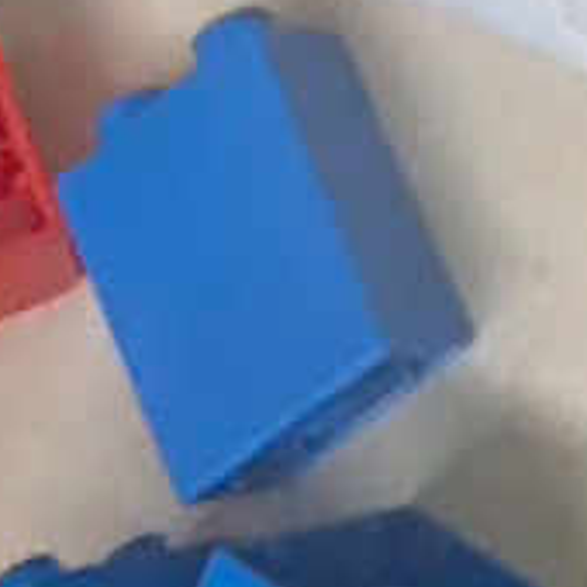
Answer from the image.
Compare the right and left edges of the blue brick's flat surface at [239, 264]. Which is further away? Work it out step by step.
Normal (right, down, forward): x=-0.61, y=0.03, z=-0.79
Result: The left edge
